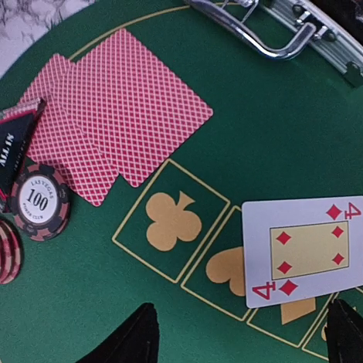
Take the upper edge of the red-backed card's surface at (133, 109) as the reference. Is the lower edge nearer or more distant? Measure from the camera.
Nearer

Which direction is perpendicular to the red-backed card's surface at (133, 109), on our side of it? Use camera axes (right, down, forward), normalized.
[0.02, -0.12, -0.99]

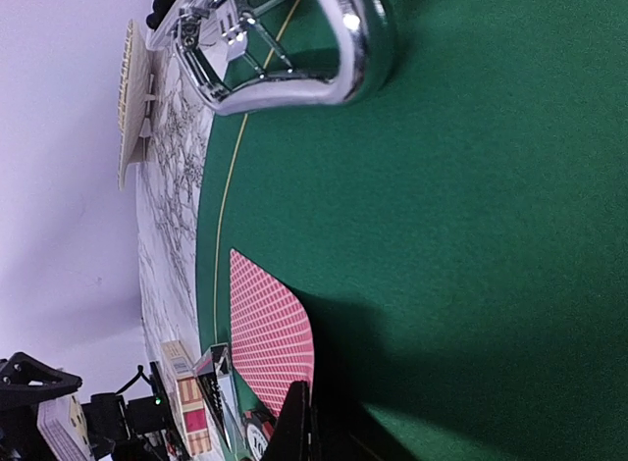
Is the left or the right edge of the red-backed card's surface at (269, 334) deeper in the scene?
Left

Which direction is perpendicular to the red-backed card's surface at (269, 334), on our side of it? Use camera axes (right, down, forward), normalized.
[-0.83, 0.06, -0.56]

